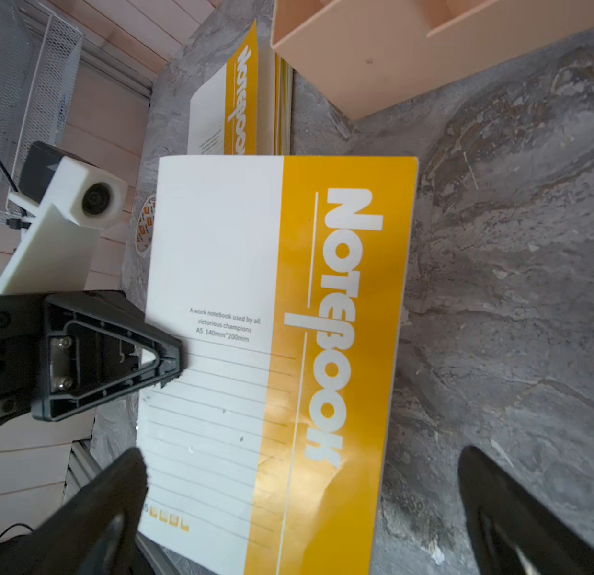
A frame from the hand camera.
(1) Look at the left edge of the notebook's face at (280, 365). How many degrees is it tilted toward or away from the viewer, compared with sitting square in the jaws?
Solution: 21 degrees away
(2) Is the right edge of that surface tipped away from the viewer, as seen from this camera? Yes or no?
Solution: no
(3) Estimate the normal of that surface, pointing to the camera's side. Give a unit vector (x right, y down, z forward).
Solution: [-0.39, 0.00, -0.92]
